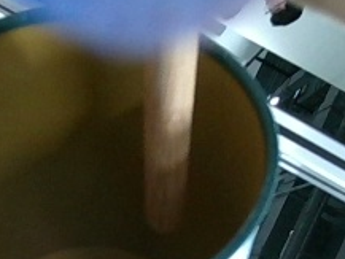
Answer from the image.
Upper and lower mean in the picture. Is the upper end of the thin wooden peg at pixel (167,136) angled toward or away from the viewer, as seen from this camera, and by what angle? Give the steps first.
Ends: upper (176,34); lower (159,232)
Axis, lower to upper (right, down, forward): (0.06, -0.64, -0.77)
Result: 53° toward the viewer
